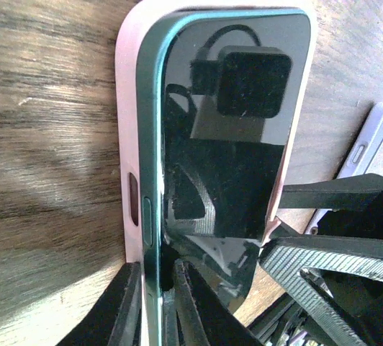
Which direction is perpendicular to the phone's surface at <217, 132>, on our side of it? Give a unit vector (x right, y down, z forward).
x=0.65, y=0.38, z=-0.66
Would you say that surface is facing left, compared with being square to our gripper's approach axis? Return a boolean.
false
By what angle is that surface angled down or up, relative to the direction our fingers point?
down by 3 degrees
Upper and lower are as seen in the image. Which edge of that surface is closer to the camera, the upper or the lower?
upper
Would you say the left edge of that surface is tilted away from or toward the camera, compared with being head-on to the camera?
toward
